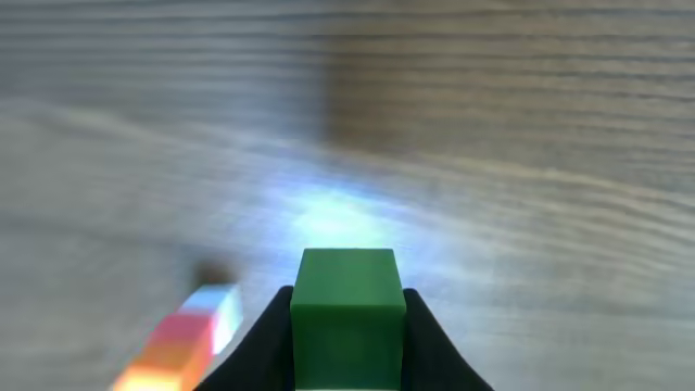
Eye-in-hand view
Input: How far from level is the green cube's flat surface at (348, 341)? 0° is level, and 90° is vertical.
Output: 4°
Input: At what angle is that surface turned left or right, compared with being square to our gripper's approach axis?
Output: 2° right
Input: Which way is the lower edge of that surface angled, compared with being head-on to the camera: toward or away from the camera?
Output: away
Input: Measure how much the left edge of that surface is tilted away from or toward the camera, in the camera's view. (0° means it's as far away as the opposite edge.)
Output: 2° toward
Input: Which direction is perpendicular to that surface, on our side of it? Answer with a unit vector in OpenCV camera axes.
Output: x=0.03, y=0.21, z=-0.98
